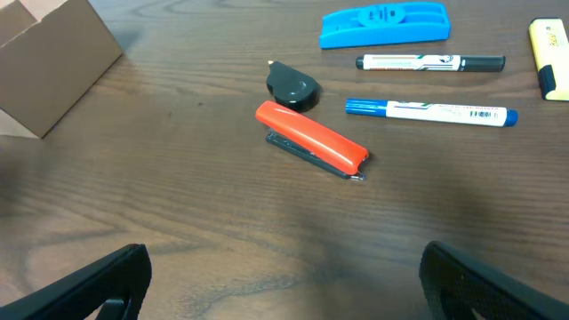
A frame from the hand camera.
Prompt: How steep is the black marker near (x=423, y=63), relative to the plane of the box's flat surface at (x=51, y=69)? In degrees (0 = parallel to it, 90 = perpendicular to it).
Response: 85°

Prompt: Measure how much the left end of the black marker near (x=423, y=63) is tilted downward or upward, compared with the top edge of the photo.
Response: Upward by 1°

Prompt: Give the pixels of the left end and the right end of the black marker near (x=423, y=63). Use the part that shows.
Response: (x=356, y=62) and (x=504, y=64)

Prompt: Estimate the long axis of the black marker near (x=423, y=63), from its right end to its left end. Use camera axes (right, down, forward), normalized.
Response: x=-0.94, y=-0.12, z=0.32

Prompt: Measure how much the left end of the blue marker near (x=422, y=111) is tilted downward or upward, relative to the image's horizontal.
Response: Upward by 5°

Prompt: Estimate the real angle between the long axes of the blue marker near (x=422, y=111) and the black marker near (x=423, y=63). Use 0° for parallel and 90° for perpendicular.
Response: 2°

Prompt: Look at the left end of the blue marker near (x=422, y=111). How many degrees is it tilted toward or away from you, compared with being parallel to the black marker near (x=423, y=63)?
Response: Away from me by 2°

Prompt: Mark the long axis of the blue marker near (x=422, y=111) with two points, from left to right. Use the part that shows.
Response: (x=346, y=105) and (x=517, y=119)

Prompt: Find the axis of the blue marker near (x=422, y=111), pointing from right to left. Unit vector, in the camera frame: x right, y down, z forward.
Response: x=-0.93, y=-0.14, z=0.35

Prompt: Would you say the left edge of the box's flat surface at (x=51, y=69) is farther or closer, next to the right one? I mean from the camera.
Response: Closer

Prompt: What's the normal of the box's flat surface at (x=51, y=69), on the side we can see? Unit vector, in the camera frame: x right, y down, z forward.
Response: x=0.96, y=0.15, z=-0.25

